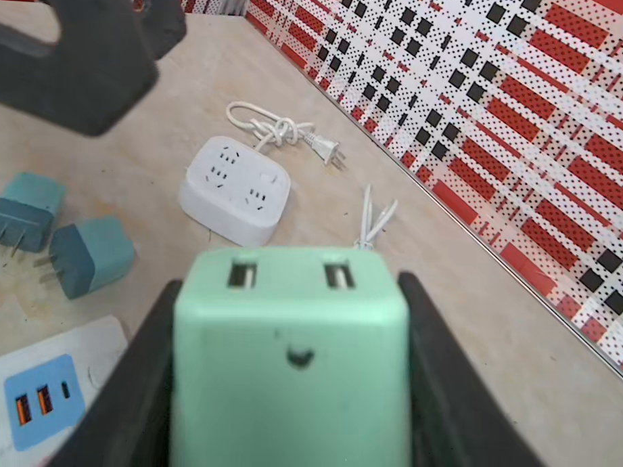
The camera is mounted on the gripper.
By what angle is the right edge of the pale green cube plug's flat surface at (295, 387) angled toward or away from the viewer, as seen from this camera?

away by 2 deg

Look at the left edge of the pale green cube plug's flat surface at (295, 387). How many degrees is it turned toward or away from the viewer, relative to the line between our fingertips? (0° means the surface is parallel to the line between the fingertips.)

away by 1 deg

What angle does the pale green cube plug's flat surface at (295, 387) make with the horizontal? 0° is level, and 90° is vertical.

64 deg

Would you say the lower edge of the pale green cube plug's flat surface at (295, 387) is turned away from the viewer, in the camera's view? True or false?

true

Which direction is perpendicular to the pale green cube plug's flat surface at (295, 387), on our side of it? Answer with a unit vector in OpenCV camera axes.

x=0.06, y=0.27, z=-0.96

